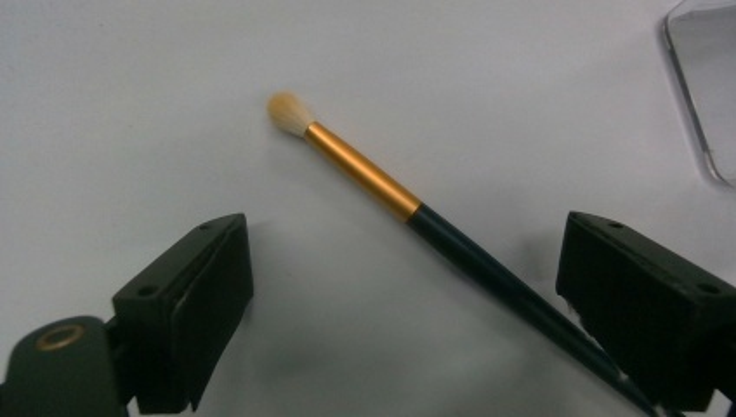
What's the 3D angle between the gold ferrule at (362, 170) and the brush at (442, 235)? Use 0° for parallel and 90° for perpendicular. 2 deg
